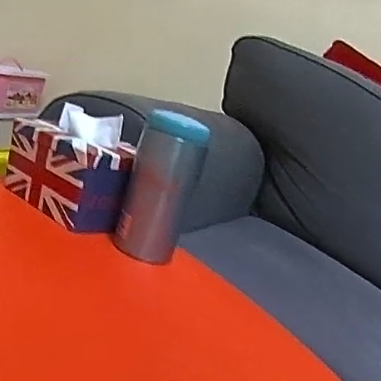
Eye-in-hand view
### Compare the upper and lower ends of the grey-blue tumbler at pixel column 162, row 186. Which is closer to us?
The upper end

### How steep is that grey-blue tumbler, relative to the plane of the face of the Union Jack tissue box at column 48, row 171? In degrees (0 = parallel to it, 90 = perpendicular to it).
0°

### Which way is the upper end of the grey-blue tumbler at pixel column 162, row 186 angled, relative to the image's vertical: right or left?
Right

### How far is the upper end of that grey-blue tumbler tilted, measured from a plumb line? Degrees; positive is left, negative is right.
0

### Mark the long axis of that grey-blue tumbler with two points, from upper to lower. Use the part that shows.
column 183, row 115 and column 139, row 259

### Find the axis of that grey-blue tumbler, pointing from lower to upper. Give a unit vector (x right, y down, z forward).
(0.33, -0.92, -0.22)

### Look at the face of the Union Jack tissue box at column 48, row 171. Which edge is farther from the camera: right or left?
The left edge

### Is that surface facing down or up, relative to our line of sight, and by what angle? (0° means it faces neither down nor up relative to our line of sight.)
1° up

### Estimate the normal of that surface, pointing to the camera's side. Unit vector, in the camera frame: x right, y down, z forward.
(-0.66, -0.06, -0.75)

